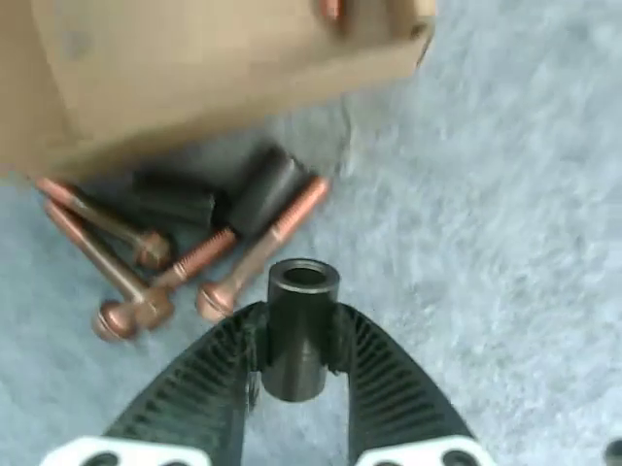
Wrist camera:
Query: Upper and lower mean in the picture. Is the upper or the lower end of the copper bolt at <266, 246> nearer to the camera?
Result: the upper end
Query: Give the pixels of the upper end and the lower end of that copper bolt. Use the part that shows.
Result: <327, 179> and <202, 317>
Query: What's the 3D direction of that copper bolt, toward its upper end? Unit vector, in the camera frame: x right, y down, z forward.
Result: (0.67, -0.73, -0.15)
